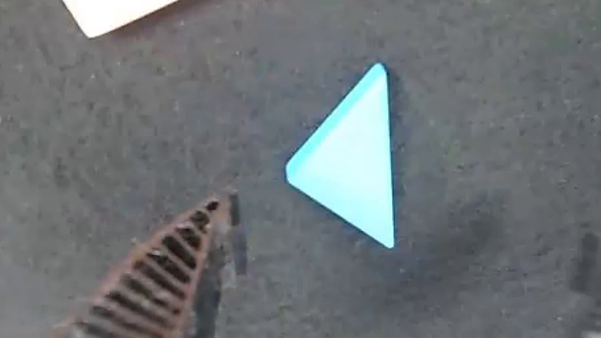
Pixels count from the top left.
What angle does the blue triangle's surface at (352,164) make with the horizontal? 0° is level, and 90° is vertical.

1°

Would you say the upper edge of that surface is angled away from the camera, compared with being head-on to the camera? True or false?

false

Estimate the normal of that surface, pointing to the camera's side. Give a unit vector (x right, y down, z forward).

(-0.01, 0.51, -0.86)

